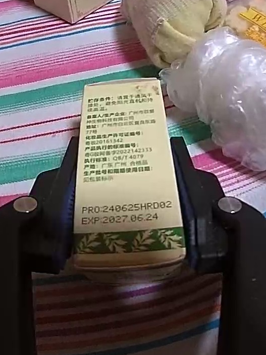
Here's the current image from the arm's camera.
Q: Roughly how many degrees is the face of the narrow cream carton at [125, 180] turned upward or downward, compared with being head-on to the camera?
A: 29° up
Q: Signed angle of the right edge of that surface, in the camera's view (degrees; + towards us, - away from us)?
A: 7
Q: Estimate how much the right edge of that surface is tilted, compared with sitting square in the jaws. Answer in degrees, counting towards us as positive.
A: 7
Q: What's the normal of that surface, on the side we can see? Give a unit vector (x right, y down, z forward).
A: x=-0.10, y=-0.49, z=-0.87
